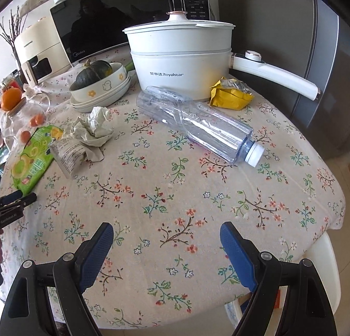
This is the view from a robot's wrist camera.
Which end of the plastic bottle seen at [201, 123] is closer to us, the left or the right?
Right.
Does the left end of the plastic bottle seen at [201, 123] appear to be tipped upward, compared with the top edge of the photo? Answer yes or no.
Yes.
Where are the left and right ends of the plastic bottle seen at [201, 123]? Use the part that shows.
[139, 94] and [259, 159]
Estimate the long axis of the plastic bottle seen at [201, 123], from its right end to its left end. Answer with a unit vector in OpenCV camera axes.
x=-0.71, y=-0.55, z=0.44
